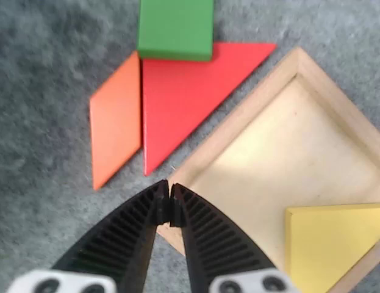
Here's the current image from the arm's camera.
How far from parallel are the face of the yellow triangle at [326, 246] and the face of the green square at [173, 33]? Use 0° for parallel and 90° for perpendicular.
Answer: 12 deg
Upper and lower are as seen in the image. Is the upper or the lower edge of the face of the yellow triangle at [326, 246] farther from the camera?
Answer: Lower
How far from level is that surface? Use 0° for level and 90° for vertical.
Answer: 1 deg
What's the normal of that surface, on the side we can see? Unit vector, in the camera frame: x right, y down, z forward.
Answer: [0.04, 0.14, -0.99]
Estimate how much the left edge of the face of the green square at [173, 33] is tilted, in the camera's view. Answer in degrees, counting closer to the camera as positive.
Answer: 5
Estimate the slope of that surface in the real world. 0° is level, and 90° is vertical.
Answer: 11 deg
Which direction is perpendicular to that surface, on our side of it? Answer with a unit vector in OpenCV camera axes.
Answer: [0.13, -0.05, -0.99]
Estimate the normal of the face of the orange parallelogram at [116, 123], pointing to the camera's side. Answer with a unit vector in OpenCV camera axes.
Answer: [0.04, 0.12, -0.99]
